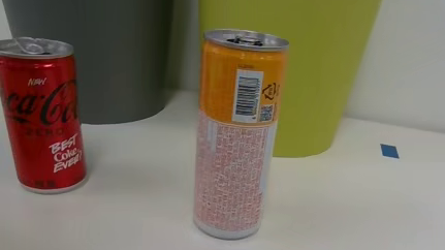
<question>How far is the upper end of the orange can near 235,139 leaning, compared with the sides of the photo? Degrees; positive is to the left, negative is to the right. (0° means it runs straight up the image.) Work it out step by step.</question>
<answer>Ends: upper 245,30; lower 226,238
Result: -5</answer>
